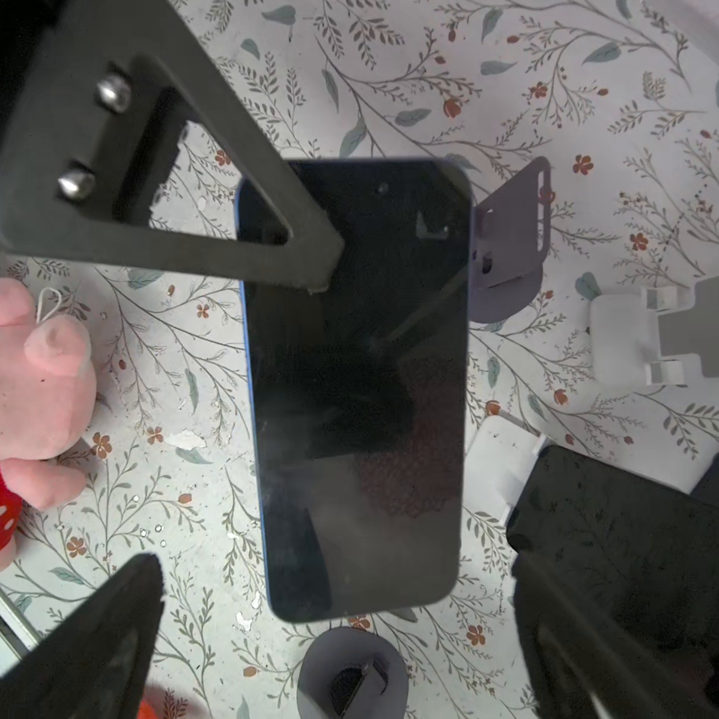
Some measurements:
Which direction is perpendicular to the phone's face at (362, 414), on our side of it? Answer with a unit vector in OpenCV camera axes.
x=0.16, y=0.23, z=-0.96

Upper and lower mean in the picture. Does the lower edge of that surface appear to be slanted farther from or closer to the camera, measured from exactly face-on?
Farther

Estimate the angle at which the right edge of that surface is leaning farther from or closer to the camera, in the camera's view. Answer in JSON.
{"direction": "farther", "degrees": 10}

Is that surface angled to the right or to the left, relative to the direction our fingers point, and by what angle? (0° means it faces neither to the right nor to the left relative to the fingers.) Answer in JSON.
{"direction": "right", "degrees": 6}

